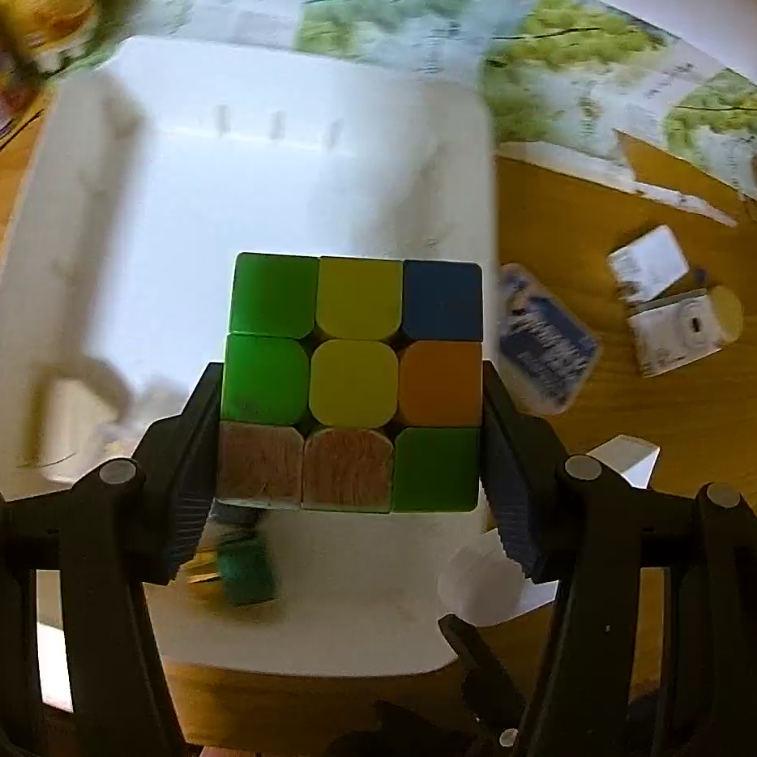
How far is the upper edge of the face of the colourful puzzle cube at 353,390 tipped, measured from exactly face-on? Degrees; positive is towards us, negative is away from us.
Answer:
4
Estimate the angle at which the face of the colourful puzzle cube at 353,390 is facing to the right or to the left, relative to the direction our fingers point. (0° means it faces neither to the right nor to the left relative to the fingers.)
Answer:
3° to the right
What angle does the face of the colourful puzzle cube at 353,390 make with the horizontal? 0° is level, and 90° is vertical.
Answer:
10°
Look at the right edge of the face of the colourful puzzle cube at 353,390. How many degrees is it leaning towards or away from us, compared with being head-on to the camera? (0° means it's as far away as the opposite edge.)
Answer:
4° away from us
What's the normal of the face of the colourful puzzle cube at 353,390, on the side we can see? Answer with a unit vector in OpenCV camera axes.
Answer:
x=0.12, y=0.05, z=-0.99
